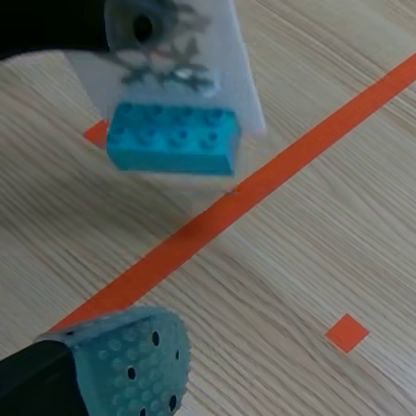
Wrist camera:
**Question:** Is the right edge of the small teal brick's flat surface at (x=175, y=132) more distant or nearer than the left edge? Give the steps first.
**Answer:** Normal (right, down, forward): x=-0.28, y=-0.52, z=-0.81
Result: nearer

